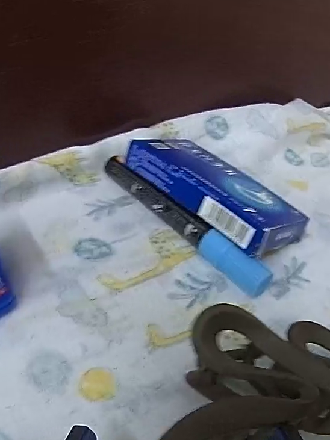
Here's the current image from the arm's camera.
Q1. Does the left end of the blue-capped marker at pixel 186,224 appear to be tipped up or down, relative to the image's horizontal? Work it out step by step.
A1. Ends: left 105,163; right 264,290
Result: Up

